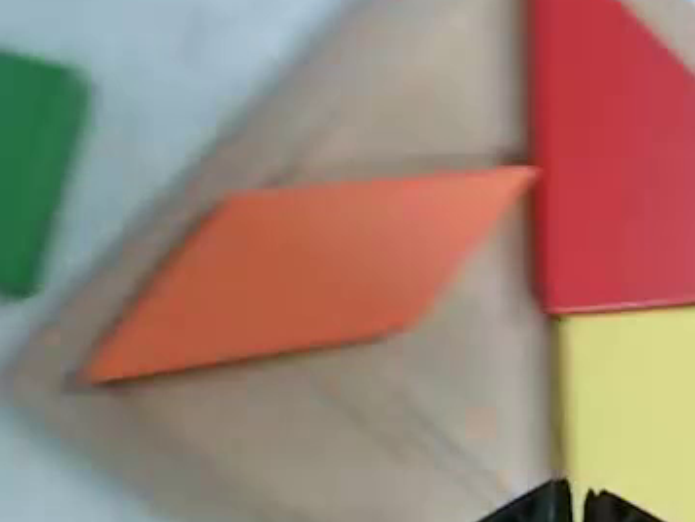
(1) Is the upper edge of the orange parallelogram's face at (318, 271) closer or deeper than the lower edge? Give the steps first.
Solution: Normal (right, down, forward): [-0.14, -0.18, -0.97]
Result: Deeper.
